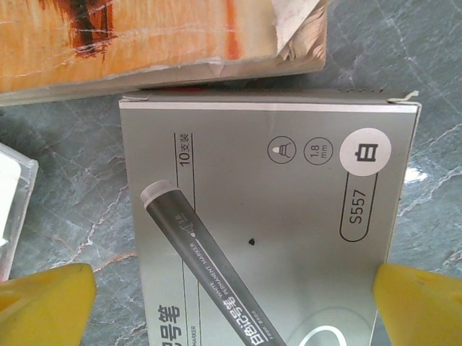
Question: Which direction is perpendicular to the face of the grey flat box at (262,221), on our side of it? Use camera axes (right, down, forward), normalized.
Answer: x=-0.09, y=0.33, z=-0.94

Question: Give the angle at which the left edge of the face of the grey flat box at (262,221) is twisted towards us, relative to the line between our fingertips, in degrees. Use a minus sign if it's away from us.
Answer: -4

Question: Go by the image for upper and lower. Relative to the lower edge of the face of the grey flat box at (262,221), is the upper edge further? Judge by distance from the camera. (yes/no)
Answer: no

